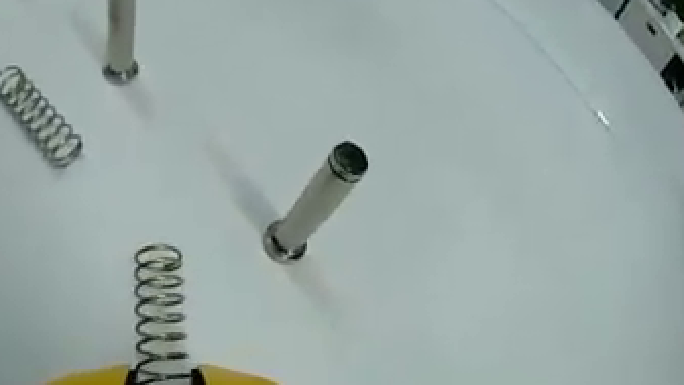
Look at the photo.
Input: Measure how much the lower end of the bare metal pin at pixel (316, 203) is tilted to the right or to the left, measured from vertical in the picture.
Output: 39 degrees left
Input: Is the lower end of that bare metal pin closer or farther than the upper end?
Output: farther
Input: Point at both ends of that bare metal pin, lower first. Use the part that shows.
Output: (271, 257) and (360, 148)
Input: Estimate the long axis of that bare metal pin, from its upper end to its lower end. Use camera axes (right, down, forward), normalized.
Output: (-0.44, 0.49, 0.75)
